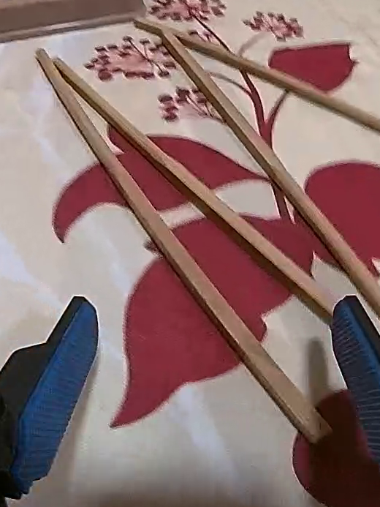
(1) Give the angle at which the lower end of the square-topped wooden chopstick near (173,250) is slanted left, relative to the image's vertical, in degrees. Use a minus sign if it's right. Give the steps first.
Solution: Ends: lower (321,439); upper (36,52)
Result: -36
